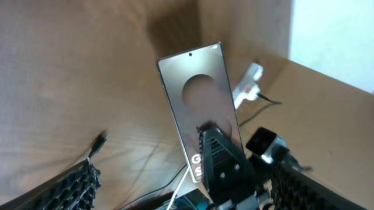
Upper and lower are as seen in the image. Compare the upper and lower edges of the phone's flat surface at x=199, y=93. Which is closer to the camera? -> Upper.
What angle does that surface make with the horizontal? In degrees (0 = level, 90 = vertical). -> 39 deg.
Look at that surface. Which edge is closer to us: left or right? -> Left.
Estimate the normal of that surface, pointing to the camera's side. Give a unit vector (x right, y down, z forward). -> (0.31, 0.24, -0.92)
